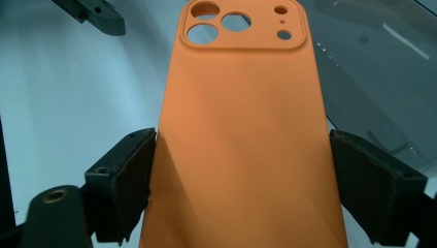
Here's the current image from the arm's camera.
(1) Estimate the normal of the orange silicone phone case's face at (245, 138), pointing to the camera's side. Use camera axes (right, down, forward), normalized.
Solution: x=-0.05, y=-0.42, z=-0.91
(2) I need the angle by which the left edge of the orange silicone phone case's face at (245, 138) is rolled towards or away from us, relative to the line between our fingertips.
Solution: 3 degrees away from us.
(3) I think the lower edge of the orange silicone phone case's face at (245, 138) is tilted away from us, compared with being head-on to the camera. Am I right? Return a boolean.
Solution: False
